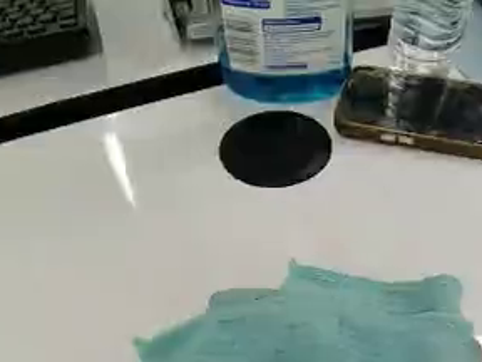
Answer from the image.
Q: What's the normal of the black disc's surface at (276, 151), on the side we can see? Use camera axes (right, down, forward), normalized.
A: [-0.12, -0.78, -0.61]
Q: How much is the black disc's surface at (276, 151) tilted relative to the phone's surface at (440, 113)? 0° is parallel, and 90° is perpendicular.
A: 1°
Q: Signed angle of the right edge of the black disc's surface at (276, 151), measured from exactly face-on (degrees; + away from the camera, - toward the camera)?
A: -5
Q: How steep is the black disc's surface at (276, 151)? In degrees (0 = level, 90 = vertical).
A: 1°
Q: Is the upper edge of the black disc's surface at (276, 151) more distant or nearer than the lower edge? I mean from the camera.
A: More distant
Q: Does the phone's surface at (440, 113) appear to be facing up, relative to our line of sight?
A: Yes
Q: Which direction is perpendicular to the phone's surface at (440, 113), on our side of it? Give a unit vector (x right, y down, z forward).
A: [-0.12, -0.77, -0.63]
